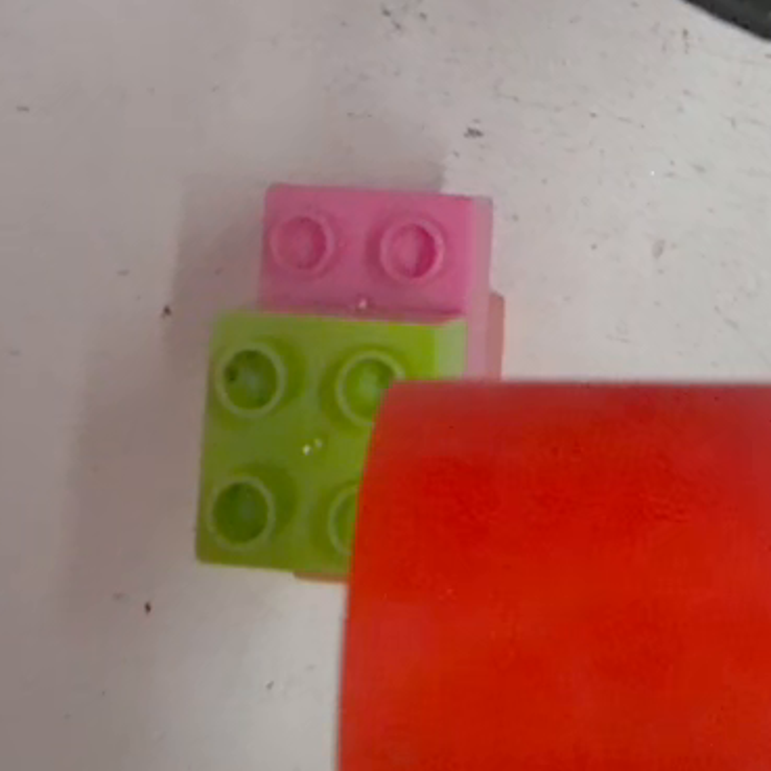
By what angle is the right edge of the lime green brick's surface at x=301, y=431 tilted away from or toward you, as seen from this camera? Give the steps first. Normal (right, down, forward): (-0.18, 0.12, -0.98)
Result: Toward by 14°.
